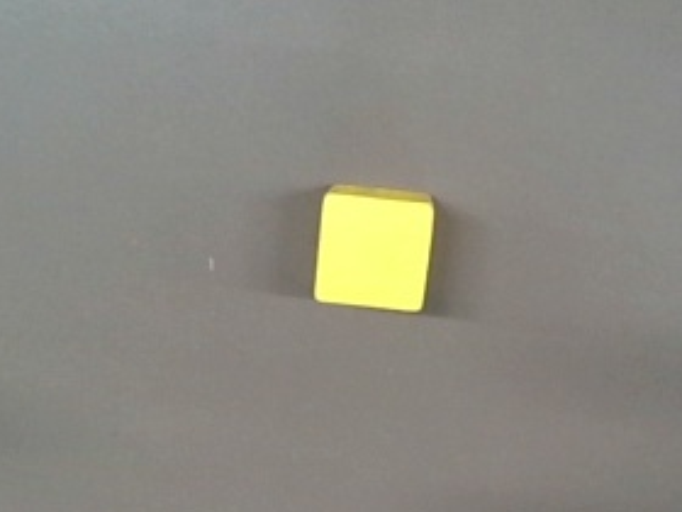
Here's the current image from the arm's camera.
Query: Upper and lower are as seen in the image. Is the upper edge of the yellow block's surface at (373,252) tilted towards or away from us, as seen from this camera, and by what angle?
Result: 8° towards us
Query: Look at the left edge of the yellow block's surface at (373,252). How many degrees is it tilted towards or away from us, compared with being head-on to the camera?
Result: 2° away from us
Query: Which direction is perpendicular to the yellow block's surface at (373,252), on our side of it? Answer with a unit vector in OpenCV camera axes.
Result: x=-0.07, y=0.14, z=-0.99
